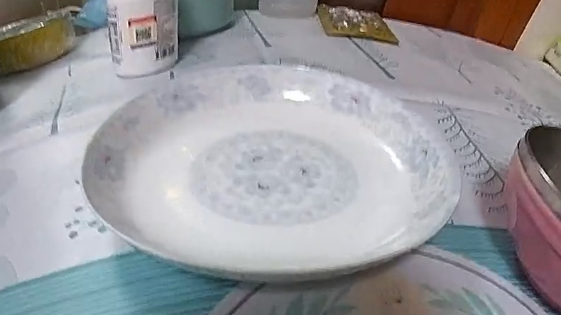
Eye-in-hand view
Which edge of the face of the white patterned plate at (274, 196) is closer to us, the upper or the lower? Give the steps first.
Normal (right, down, forward): [0.09, -0.81, -0.57]
Result: lower

